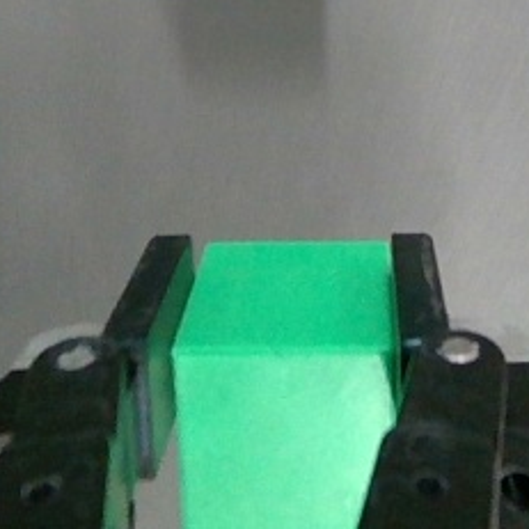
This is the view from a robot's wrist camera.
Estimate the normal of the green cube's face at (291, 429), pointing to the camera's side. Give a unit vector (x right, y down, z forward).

(-0.10, 0.45, -0.89)

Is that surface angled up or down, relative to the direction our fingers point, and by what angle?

4° down.

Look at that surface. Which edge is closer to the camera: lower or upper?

Upper.

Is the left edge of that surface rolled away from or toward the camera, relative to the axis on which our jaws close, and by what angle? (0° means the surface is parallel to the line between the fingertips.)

1° away.

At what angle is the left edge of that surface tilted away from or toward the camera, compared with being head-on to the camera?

4° away.

